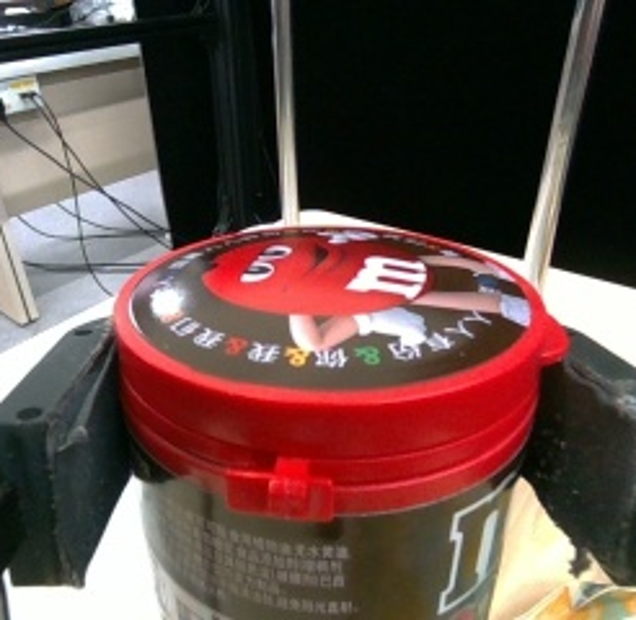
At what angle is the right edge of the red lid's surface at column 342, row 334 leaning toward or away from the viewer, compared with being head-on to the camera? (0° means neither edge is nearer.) 5 deg away.
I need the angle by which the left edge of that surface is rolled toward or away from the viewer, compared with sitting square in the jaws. 1 deg away.
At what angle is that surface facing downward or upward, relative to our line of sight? 58 deg up.
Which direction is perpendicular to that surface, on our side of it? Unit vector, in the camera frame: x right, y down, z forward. (0.02, -0.87, -0.49)
